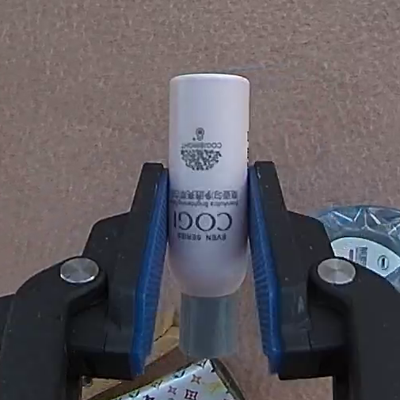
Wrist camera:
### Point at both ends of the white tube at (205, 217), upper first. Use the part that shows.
(201, 74) and (210, 358)

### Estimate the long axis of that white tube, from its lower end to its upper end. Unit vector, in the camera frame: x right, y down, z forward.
x=-0.03, y=-0.96, z=-0.29

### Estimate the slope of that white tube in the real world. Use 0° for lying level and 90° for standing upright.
18 deg

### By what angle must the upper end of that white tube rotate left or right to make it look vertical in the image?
turn it 2 deg right

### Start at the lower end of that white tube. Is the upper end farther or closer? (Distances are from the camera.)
closer

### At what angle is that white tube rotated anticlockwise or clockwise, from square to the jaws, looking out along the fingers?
2 deg anticlockwise

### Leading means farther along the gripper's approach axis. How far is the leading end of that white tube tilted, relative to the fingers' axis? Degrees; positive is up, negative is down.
75

